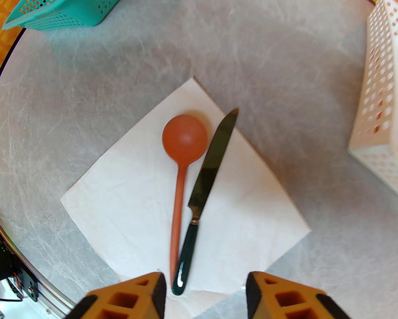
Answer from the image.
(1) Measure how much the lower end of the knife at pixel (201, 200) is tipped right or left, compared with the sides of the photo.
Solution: 16° left
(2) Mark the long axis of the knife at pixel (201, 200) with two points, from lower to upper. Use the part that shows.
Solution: (174, 294) and (228, 105)
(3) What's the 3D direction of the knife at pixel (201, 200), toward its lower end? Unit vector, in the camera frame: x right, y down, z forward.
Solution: x=-0.27, y=0.96, z=-0.07
